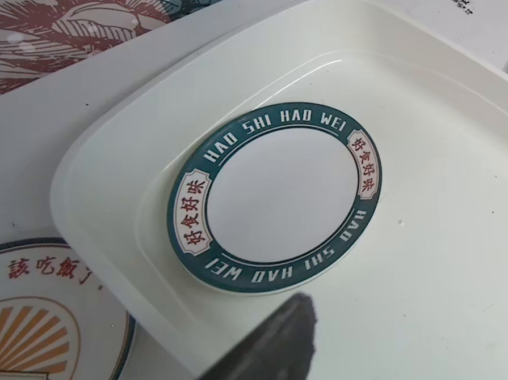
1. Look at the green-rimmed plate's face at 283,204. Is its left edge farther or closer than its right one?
farther
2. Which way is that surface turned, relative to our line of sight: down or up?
up
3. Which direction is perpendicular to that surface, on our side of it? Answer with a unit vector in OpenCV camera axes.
(-0.21, -0.46, -0.86)
